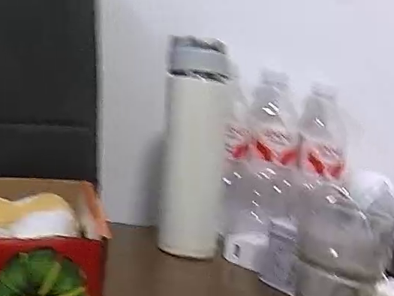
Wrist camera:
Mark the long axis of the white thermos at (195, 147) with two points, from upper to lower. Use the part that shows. (203, 38) and (181, 257)
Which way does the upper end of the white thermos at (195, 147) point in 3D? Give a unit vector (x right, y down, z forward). [0.14, -0.99, -0.05]
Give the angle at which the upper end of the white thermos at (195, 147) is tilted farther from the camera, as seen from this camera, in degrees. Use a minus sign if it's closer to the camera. -3
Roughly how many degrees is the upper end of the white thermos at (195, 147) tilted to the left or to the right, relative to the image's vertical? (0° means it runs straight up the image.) right by 6 deg
